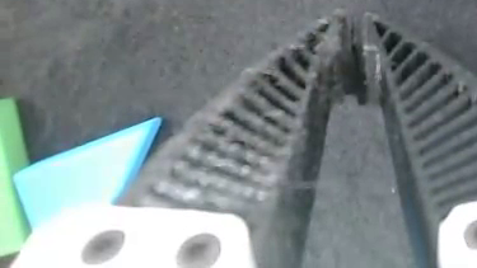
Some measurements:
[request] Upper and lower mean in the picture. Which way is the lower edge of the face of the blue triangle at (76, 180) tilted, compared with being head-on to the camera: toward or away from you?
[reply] Away from me
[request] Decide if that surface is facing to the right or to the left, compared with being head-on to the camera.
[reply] To the left
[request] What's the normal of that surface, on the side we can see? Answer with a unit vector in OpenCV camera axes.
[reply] [-0.27, 0.21, -0.94]
